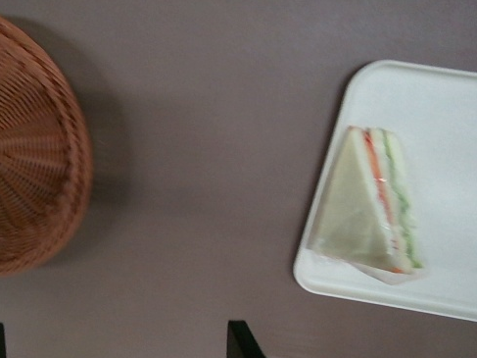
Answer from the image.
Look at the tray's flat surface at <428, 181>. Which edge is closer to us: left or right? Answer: left
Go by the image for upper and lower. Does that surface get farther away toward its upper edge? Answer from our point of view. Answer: no
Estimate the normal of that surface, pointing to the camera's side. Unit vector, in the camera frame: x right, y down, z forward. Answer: [0.07, 0.29, -0.95]
